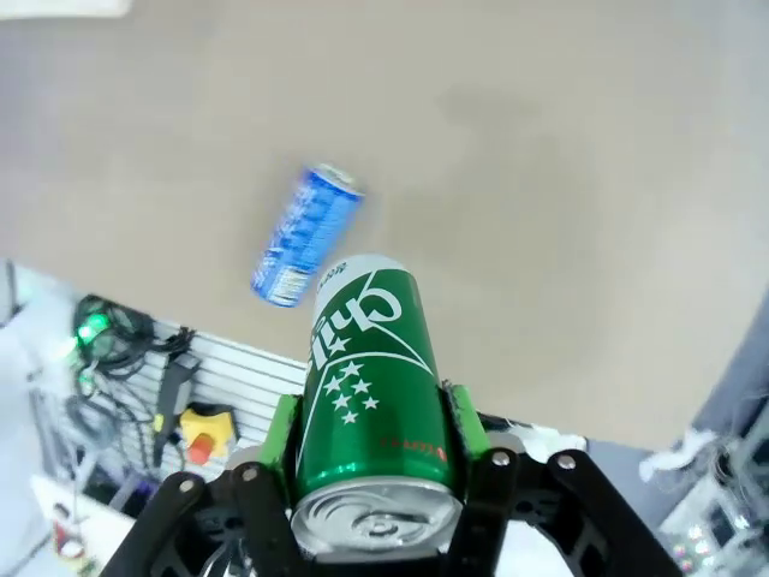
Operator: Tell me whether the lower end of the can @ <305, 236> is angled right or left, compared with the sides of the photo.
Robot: left
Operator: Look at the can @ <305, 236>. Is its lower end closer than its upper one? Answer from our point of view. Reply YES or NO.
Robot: NO
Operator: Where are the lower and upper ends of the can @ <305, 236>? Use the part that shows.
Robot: <269, 301> and <342, 172>
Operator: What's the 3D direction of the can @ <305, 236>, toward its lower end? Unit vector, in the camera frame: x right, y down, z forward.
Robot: (-0.53, 0.79, 0.32)
